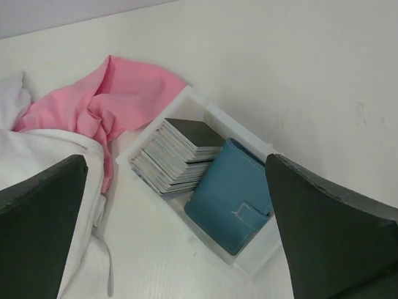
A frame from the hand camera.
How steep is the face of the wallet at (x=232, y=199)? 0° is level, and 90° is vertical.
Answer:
30 deg
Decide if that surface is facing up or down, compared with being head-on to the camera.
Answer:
down
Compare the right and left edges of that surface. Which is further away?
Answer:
left
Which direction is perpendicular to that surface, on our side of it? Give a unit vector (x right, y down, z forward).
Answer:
[-0.43, 0.15, -0.89]
